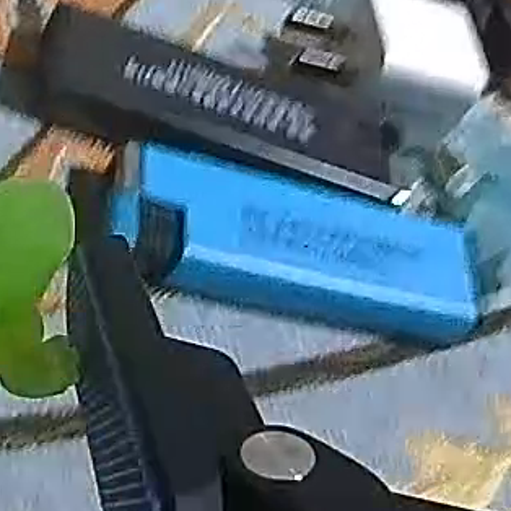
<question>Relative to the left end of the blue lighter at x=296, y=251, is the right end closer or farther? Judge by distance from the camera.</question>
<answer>Farther</answer>
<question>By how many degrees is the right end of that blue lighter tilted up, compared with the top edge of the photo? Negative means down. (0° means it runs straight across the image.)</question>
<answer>-15</answer>
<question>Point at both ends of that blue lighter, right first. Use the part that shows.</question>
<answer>x=483, y=300 and x=108, y=198</answer>
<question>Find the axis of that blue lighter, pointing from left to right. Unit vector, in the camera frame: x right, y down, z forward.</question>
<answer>[0.89, 0.25, 0.38]</answer>
